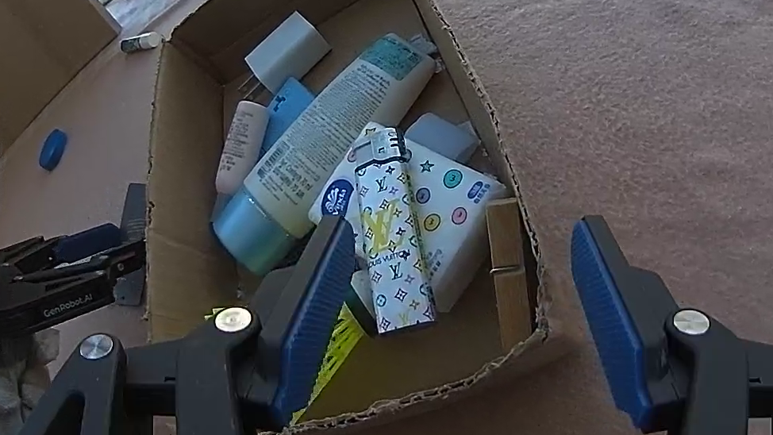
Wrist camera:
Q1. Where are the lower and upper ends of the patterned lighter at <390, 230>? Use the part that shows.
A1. <409, 329> and <374, 130>

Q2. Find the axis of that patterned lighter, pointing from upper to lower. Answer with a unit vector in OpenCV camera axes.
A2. (0.15, 0.90, -0.41)

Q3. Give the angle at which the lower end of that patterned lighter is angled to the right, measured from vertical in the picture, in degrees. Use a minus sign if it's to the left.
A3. 10

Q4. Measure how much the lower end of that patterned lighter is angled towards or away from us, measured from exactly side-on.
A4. 24 deg towards.

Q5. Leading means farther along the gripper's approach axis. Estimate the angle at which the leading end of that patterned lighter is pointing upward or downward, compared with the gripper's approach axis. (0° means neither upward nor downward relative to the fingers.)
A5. 38 deg up.

